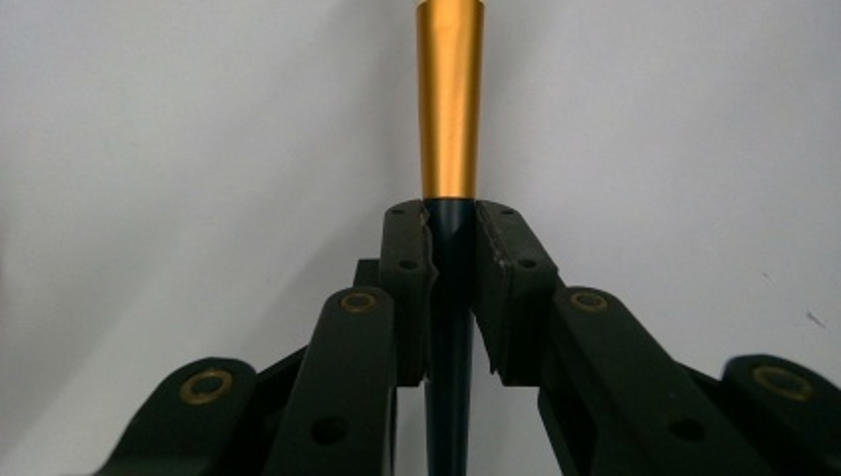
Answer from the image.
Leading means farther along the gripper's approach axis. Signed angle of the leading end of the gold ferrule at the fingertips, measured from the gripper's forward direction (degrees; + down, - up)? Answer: -75
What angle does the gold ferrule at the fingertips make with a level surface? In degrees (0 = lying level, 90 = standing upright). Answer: 10°
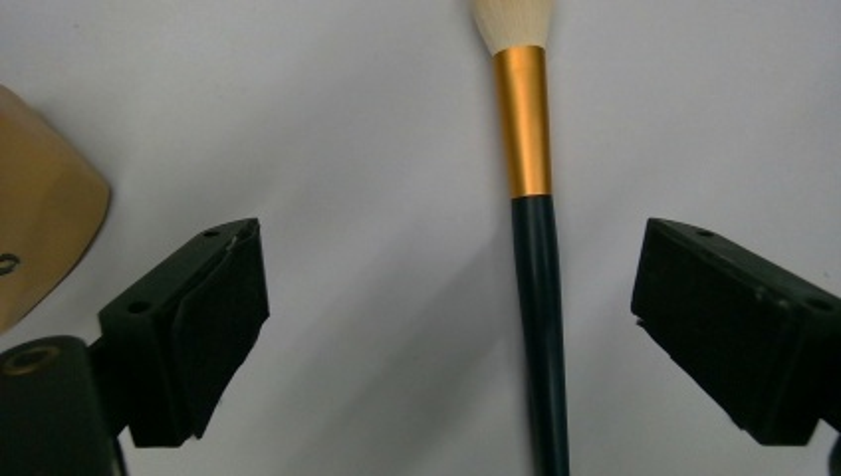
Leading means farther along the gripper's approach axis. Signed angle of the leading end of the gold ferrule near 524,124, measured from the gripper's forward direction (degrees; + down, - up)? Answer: -69
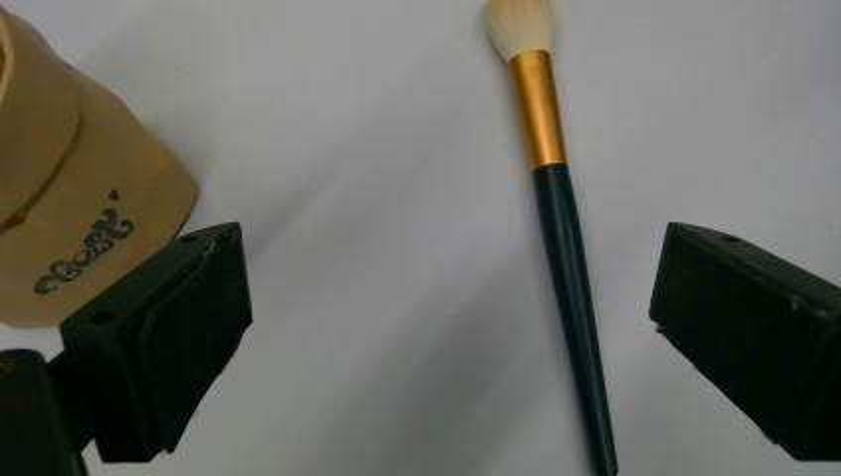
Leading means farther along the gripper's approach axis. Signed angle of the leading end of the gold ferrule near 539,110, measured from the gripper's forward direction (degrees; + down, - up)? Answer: -59
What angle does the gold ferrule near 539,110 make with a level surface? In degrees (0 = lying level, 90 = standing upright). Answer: 1°
